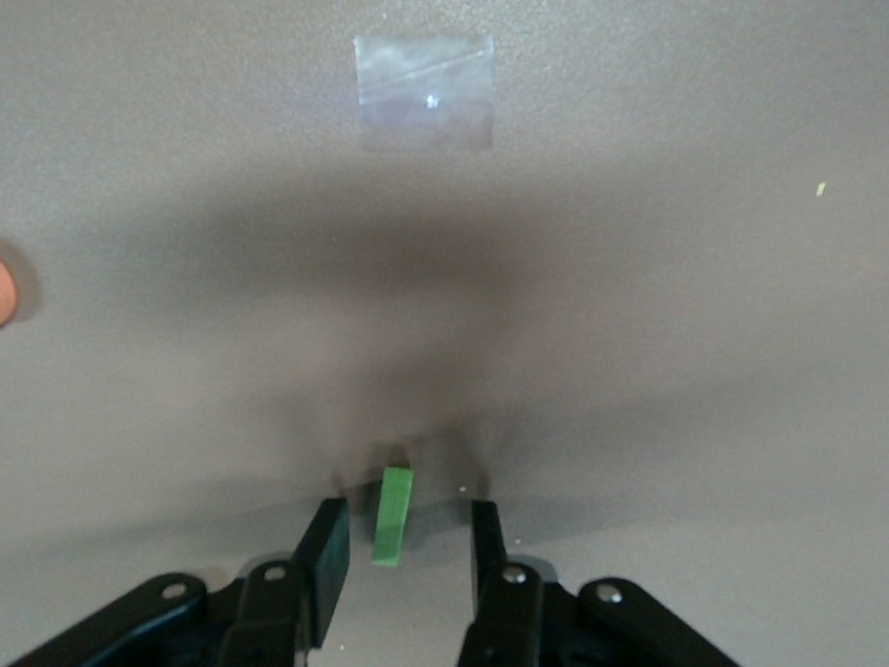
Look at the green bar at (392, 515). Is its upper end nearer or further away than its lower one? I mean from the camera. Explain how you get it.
Ends: upper (399, 468); lower (385, 566)
Axis, lower to upper (right, down, forward): [0.15, -0.97, -0.18]
Result: Nearer.
